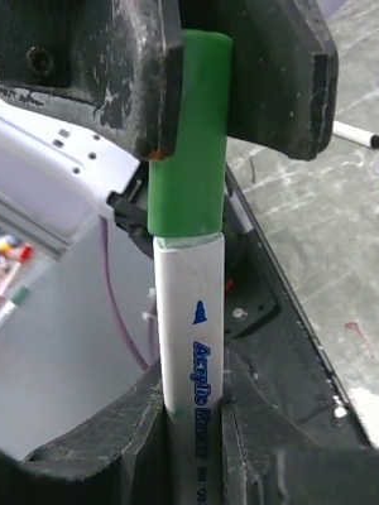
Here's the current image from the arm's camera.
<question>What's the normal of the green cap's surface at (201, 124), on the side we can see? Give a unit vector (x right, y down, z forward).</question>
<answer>[0.04, 0.63, -0.77]</answer>
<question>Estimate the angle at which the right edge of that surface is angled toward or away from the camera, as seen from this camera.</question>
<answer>4 degrees away</answer>
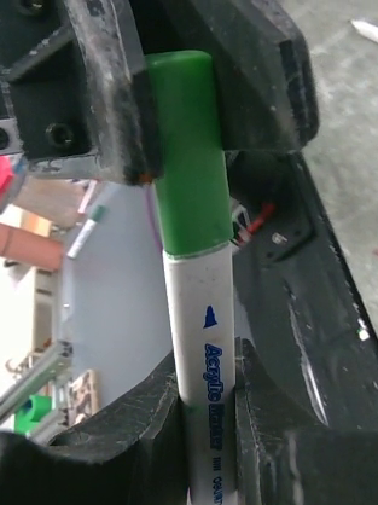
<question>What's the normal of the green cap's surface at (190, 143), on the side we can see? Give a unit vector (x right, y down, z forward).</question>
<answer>[0.12, 0.62, -0.77]</answer>
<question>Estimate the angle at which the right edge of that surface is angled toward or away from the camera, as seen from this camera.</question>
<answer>8 degrees away</answer>
